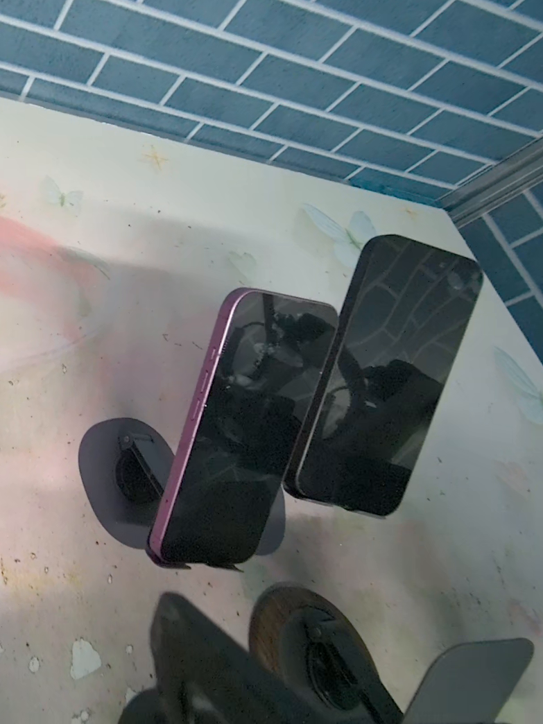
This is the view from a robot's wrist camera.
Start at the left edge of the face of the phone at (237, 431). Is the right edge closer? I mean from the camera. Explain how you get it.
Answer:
Normal (right, down, forward): [0.73, 0.25, -0.63]
Result: No
